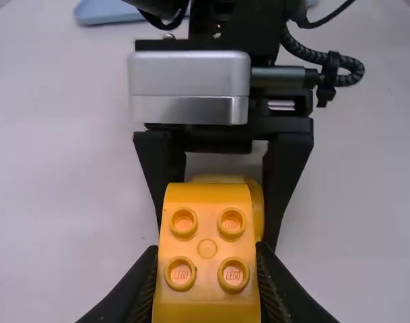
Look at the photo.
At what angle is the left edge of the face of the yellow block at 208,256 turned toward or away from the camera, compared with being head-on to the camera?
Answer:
2° away.
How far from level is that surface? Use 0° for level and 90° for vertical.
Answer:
4°.
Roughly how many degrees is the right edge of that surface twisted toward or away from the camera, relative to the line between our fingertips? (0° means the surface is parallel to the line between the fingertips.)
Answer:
2° toward.
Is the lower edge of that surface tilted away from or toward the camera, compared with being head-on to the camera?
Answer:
Toward.
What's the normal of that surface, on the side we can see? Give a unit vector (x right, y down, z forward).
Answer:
(-0.05, -0.55, -0.83)
